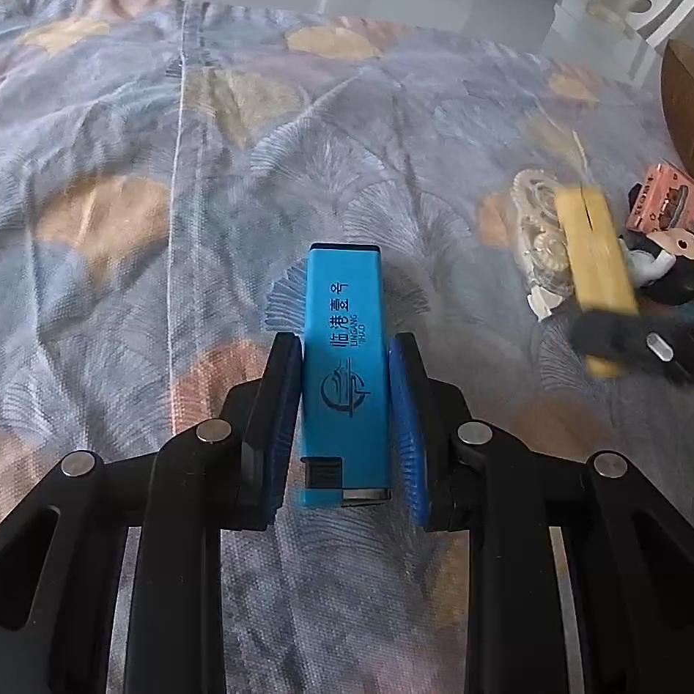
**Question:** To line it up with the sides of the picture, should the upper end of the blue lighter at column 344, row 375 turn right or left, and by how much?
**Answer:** turn it 1° right

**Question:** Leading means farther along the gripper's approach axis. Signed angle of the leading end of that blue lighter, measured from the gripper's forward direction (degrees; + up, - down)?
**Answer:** 34

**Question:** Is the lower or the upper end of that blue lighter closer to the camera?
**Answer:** lower

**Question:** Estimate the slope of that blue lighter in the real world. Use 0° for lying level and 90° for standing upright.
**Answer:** 3°

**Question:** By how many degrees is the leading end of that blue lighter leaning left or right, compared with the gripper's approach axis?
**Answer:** 1° left

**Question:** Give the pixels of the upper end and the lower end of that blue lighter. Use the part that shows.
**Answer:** column 342, row 243 and column 347, row 506

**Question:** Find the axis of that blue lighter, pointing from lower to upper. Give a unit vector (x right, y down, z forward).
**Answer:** [-0.02, -0.90, 0.44]

